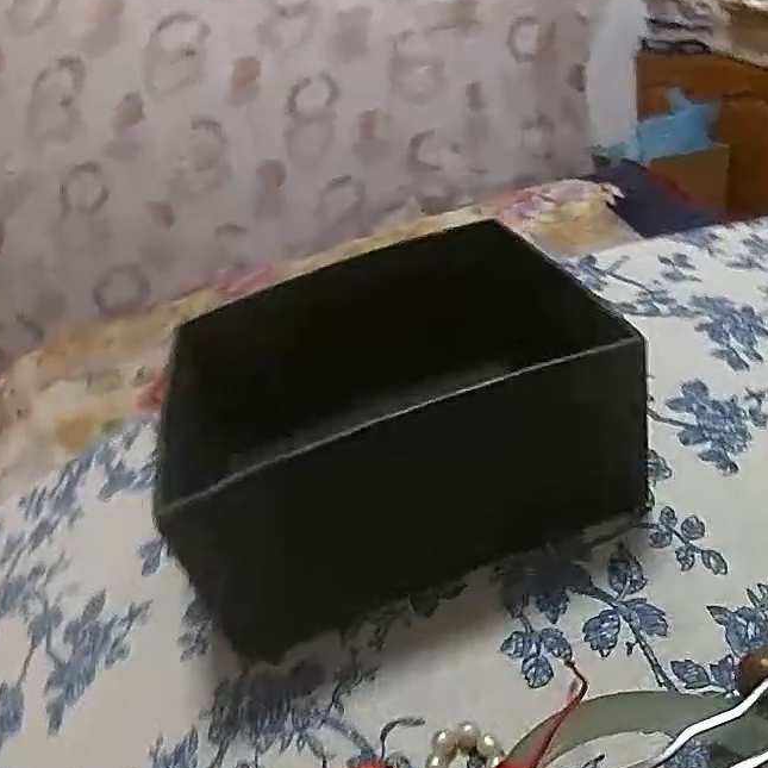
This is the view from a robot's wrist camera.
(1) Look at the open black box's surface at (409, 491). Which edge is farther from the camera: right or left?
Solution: the right edge
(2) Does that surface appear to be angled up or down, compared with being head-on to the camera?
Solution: down
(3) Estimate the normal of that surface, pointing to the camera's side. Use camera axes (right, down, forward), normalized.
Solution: (0.21, 0.44, -0.87)
